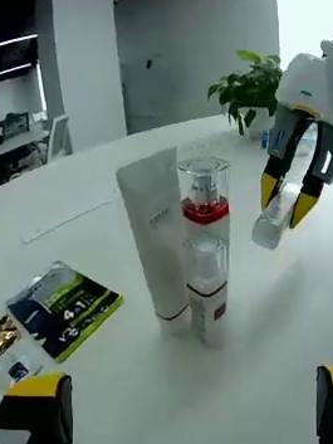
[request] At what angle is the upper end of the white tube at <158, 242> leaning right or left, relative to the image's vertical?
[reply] 10 degrees left.
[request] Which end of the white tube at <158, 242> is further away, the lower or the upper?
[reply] Lower.
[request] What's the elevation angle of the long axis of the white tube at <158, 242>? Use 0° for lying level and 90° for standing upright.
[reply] 86 degrees.
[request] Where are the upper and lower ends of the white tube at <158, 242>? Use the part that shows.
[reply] <144, 152> and <175, 332>
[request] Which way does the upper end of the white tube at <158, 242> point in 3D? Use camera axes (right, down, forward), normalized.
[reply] (-0.13, -0.89, -0.44)
